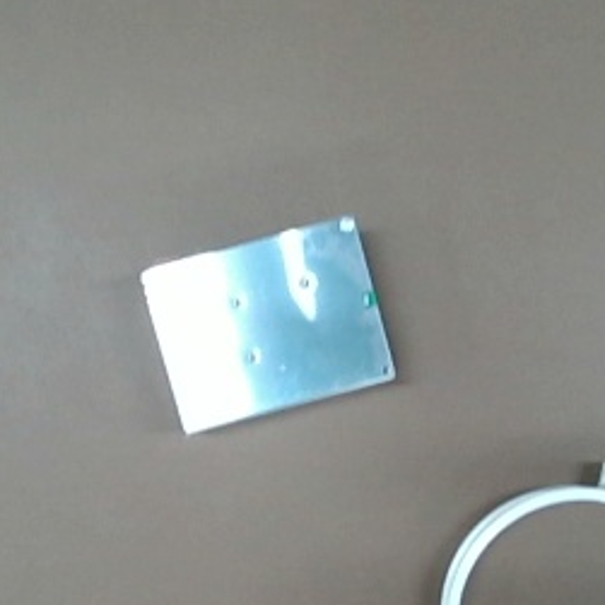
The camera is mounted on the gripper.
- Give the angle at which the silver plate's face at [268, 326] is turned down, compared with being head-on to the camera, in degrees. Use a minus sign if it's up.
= -2
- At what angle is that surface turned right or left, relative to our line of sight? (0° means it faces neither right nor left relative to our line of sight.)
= Left by 2 degrees.
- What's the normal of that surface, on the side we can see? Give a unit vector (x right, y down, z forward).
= x=0.01, y=-0.05, z=-1.00
